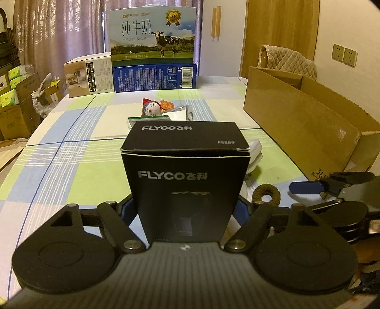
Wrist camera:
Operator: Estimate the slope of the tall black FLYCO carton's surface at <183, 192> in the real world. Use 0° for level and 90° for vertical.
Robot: 84 degrees.
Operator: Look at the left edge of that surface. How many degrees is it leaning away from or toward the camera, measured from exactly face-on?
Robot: 0 degrees.
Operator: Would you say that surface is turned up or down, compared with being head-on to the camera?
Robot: Down.
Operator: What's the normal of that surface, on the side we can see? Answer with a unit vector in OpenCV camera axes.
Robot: x=0.03, y=0.54, z=-0.84
